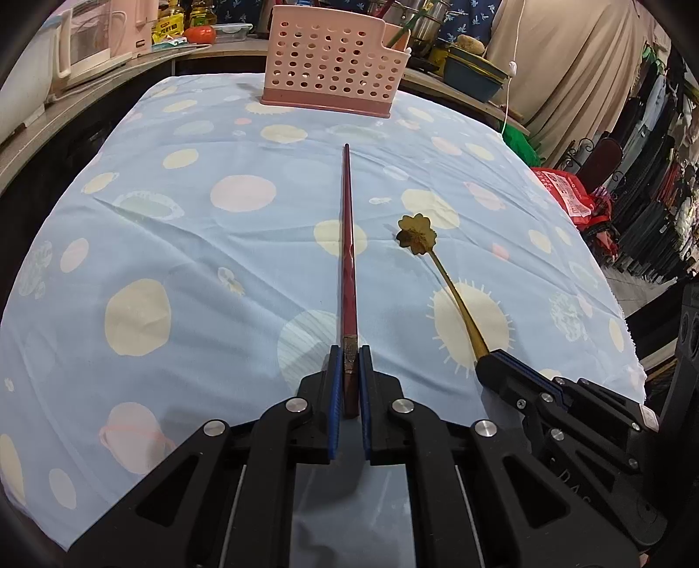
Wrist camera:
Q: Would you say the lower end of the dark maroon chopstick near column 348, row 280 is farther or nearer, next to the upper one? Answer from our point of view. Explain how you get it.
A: Ends: lower column 351, row 417; upper column 346, row 144
Axis, upper to lower (right, down, forward): x=0.02, y=0.82, z=-0.58
Result: nearer
